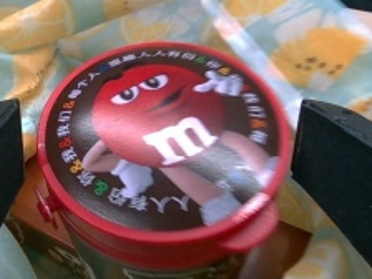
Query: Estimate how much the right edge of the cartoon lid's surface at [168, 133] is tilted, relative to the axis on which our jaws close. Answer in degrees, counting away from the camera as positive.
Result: -7
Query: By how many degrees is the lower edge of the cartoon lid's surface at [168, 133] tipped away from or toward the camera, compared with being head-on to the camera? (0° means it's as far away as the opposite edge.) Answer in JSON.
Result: {"direction": "toward", "degrees": 34}
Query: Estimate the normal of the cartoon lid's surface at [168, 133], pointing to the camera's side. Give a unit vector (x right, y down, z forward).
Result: [0.01, -0.55, -0.84]
